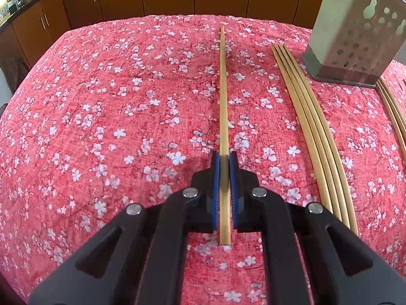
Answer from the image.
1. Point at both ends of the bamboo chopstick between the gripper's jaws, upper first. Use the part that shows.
(222,25) and (226,244)
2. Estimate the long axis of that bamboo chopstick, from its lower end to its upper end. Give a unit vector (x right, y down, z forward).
x=0.04, y=-0.91, z=0.42
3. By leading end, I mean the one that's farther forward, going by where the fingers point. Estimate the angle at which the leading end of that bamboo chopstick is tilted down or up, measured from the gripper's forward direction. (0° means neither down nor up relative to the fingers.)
up by 38°
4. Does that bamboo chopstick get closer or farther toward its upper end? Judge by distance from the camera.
farther
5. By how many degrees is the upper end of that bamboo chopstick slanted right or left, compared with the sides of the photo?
left by 1°
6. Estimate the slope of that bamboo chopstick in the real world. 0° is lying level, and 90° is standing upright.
1°
